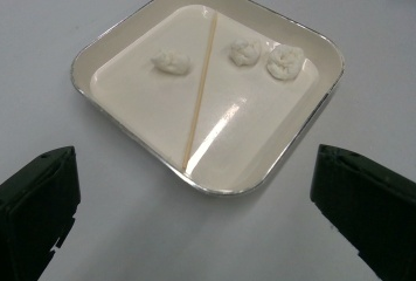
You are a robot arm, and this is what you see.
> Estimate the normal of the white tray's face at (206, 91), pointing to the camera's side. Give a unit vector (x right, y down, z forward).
x=0.12, y=-0.46, z=-0.88
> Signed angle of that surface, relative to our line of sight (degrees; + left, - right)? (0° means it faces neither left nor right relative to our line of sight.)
-8
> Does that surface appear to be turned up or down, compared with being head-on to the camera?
Up
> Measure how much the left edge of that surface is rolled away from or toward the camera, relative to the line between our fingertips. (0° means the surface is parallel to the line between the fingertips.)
1 deg away
